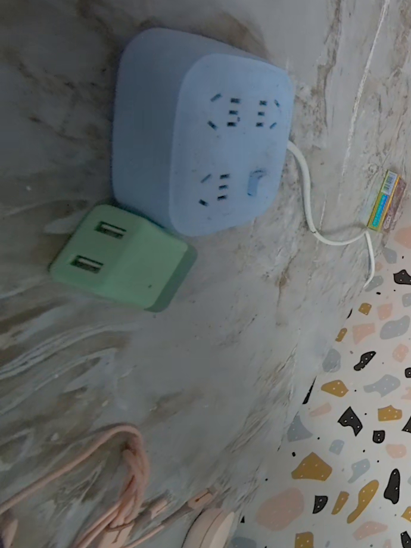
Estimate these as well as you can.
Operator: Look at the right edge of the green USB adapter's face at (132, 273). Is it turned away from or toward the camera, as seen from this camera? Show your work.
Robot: Normal (right, down, forward): (0.75, 0.31, -0.58)
Result: away
